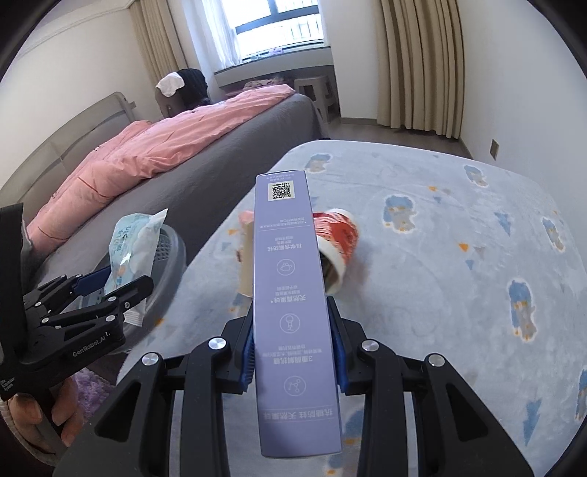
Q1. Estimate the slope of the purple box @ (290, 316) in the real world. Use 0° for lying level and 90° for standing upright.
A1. 12 degrees

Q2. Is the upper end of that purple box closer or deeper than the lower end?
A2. deeper

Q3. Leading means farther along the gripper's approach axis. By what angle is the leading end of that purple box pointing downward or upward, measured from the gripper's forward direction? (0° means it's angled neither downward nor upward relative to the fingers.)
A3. 44 degrees up

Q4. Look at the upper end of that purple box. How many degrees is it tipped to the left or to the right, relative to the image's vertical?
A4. 6 degrees left

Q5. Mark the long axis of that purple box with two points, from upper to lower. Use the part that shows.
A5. (277, 172) and (305, 456)

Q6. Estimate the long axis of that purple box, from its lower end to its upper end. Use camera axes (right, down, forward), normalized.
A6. [-0.10, -0.83, 0.55]

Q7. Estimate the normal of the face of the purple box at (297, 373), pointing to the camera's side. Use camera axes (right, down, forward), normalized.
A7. [-0.09, -0.59, -0.80]

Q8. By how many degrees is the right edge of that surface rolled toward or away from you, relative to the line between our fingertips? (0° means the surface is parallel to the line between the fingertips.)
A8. 5 degrees toward

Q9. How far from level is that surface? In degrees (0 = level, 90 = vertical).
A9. 10 degrees

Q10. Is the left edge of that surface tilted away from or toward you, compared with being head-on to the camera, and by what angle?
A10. 4 degrees away

